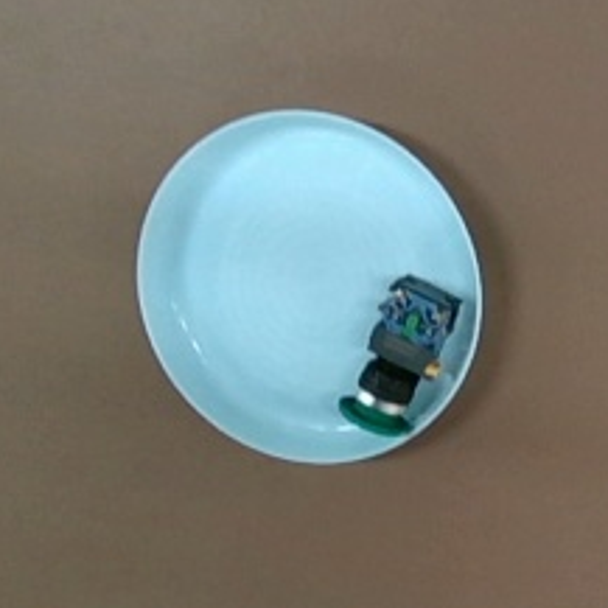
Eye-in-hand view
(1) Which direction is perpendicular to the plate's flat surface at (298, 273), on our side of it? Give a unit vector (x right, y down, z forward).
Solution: (-0.37, 0.17, -0.91)
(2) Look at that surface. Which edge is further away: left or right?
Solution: Left.
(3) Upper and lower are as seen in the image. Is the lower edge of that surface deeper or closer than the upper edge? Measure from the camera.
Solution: Deeper.
